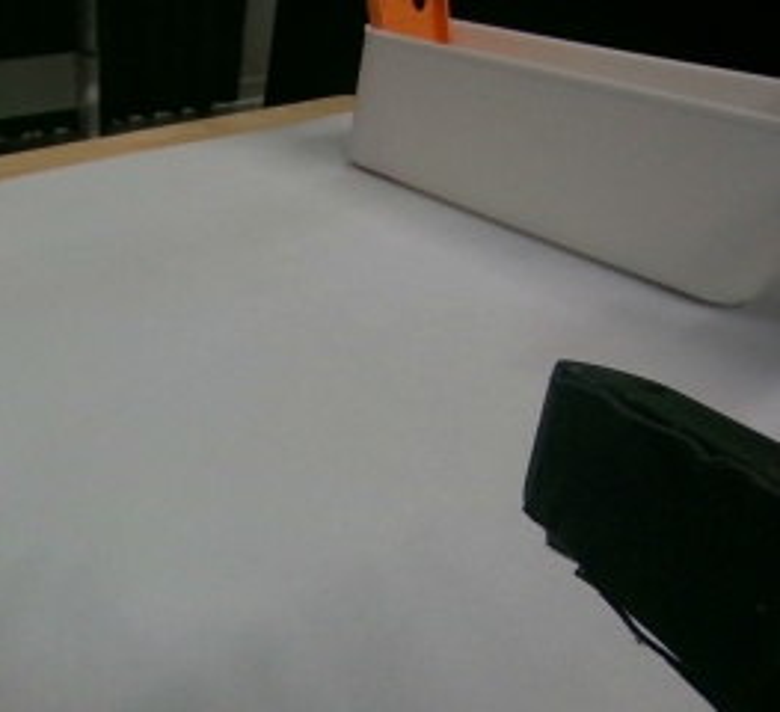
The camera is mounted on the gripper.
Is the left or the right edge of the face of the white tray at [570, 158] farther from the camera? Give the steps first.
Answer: Normal (right, down, forward): x=-0.59, y=0.37, z=-0.72
Result: left
